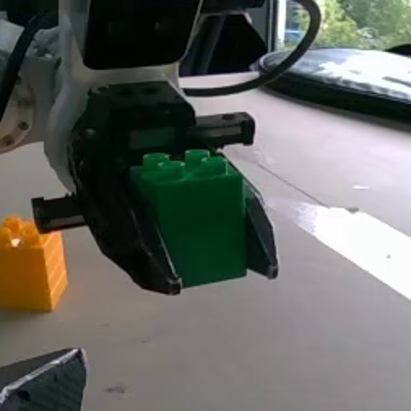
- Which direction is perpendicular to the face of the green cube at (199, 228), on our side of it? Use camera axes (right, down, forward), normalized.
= [0.11, 0.26, -0.96]
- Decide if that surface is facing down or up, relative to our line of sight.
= down
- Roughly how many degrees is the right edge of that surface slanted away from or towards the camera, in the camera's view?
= away from the camera by 6 degrees
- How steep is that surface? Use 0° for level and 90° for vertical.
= 83 degrees
